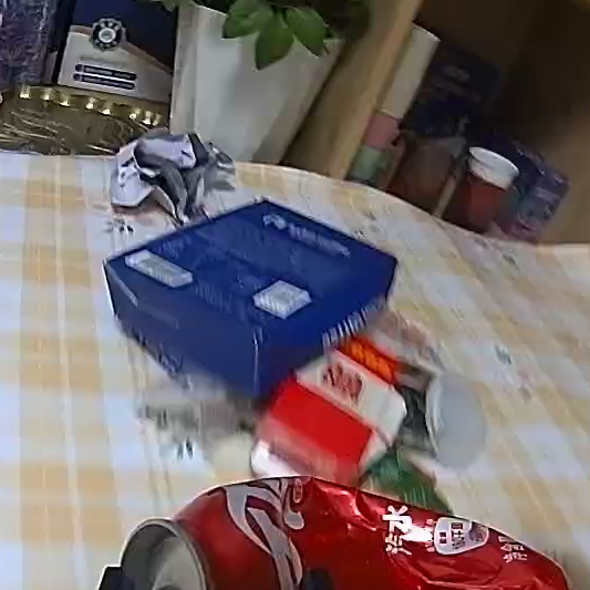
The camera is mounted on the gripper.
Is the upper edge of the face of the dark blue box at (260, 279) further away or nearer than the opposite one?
Further away
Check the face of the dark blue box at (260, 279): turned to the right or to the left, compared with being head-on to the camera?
Right
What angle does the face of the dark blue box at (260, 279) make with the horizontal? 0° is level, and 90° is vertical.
10°
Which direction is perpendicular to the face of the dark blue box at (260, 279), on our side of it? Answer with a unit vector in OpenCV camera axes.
[0.19, -0.84, -0.51]
